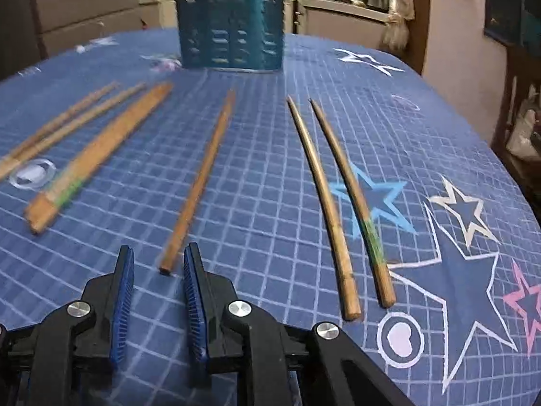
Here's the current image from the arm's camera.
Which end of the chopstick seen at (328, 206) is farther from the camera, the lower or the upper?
The upper end.
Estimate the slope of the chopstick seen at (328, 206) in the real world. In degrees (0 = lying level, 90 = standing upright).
0 degrees.
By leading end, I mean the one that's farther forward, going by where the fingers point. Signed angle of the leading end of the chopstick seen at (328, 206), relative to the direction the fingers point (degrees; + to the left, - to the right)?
-14
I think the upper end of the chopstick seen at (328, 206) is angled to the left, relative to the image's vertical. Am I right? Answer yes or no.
Yes.
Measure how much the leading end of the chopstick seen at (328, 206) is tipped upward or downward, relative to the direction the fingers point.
Upward by 22 degrees.
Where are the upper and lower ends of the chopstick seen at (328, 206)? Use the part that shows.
(288, 97) and (352, 320)
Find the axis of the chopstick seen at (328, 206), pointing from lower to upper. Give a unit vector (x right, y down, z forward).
(-0.07, -0.66, 0.75)
